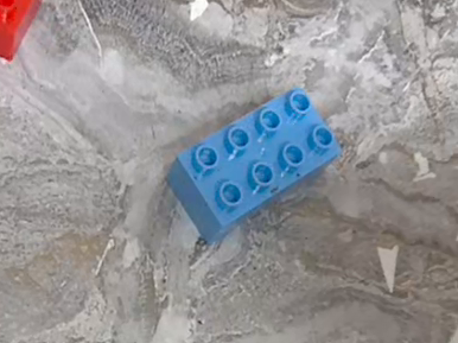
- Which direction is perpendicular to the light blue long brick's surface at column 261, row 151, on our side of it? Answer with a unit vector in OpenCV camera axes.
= (0.27, -0.40, -0.87)
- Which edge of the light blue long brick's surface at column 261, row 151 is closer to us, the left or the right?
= Left
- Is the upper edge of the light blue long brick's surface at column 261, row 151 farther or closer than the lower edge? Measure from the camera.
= Farther
